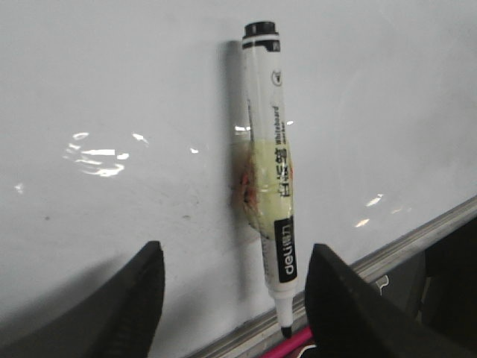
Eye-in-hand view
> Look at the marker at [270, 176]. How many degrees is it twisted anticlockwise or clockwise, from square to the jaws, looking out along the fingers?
8° anticlockwise.
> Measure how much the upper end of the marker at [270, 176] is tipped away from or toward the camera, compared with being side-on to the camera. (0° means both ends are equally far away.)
11° toward.
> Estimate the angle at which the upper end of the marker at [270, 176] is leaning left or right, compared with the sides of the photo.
5° left.
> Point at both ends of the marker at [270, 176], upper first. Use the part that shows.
[256, 22] and [285, 337]
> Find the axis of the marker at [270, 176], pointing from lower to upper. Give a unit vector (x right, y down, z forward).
x=-0.10, y=-0.98, z=-0.16
